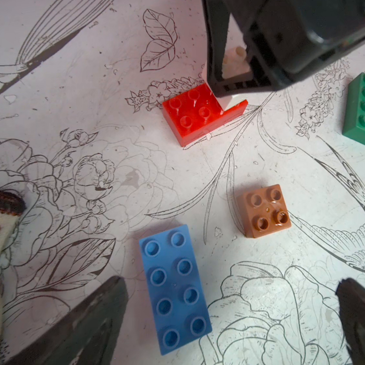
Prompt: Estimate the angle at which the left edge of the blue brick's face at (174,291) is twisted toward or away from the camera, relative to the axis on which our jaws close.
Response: toward the camera by 12 degrees

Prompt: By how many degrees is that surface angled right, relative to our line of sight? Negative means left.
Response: -2

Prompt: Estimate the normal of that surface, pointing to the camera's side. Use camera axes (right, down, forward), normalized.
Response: [-0.01, -0.23, -0.97]

